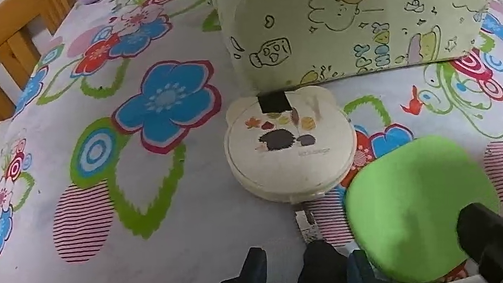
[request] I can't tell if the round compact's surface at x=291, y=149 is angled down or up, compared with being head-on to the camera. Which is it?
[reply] Up.
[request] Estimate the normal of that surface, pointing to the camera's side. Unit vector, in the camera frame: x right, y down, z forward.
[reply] [-0.16, -0.60, -0.79]
